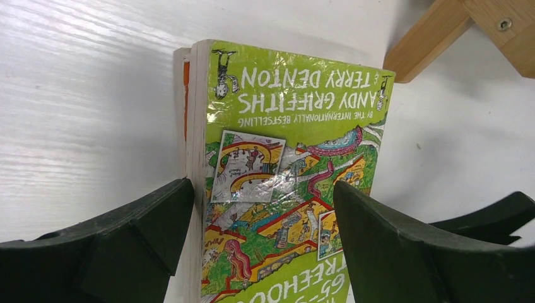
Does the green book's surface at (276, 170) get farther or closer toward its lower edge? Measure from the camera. Farther.
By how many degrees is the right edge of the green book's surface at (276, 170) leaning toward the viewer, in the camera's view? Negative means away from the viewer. -34
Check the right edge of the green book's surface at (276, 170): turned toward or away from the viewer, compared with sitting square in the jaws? Away from the viewer.
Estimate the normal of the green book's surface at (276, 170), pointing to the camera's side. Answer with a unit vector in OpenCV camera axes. (0.50, 0.24, -0.83)
